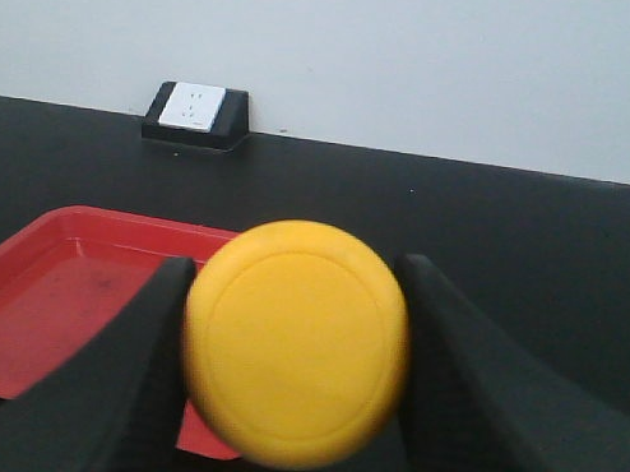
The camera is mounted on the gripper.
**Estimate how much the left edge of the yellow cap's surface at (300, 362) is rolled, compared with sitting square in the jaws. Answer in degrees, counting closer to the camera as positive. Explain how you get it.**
Normal (right, down, forward): x=0.06, y=-0.19, z=-0.98
Line between the fingertips: x=1.00, y=0.01, z=0.06
Result: 0

